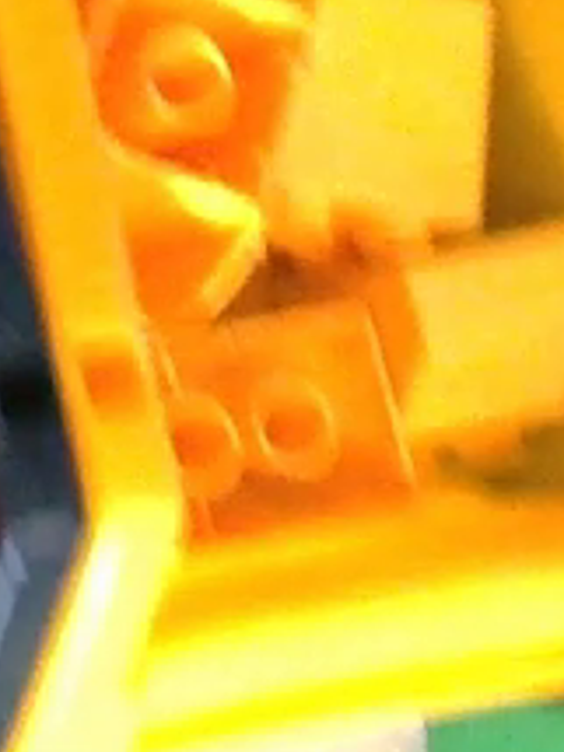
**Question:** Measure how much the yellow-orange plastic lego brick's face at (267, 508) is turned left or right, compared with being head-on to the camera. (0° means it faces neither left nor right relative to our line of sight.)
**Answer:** right by 32°

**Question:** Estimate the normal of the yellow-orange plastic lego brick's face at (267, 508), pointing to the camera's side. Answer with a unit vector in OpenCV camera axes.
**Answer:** [0.54, -0.09, -0.84]

